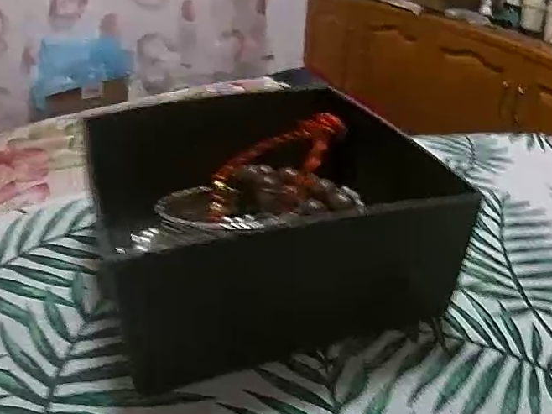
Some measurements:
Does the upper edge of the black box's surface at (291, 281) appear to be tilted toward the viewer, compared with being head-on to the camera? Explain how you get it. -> Normal (right, down, forward): [0.36, 0.49, -0.80]
Result: yes
